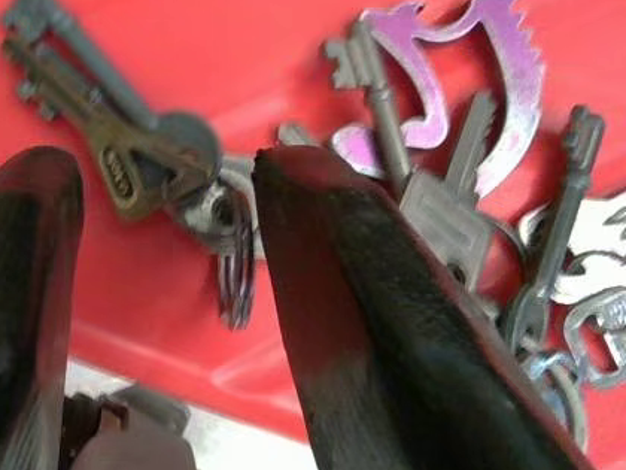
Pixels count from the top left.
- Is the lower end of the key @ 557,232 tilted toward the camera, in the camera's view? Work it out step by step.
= Ends: lower 519,352; upper 597,107
Axis, upper to lower (right, down, forward): x=-0.38, y=0.89, z=-0.24
Result: Yep
